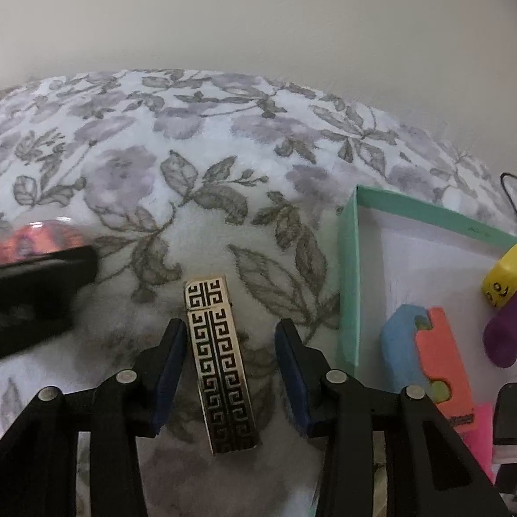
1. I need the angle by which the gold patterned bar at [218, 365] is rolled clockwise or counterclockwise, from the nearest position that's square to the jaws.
13 deg counterclockwise
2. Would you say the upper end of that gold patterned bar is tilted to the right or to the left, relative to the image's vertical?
to the left
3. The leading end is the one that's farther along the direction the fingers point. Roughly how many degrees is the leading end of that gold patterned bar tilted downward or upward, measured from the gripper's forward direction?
45 deg upward
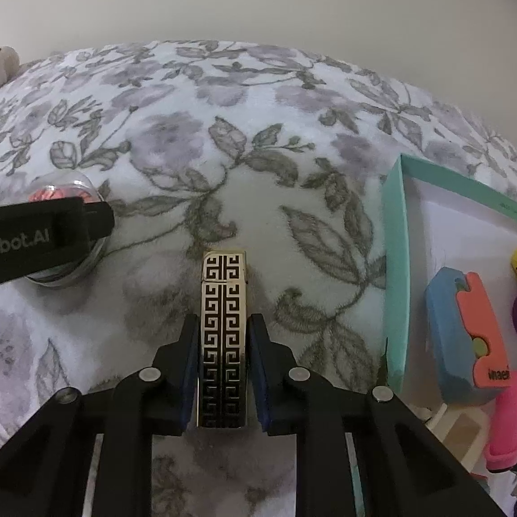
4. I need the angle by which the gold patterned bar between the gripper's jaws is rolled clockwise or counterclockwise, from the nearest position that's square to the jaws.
1 deg clockwise
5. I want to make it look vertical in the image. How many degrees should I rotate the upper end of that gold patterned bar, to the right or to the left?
0 deg
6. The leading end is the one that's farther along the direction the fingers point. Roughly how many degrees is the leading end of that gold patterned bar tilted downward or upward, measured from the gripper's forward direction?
49 deg upward
